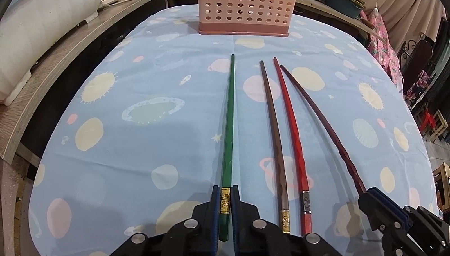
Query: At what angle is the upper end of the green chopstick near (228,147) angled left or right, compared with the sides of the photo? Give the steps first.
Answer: Ends: upper (232,53); lower (223,241)
Result: right by 3°
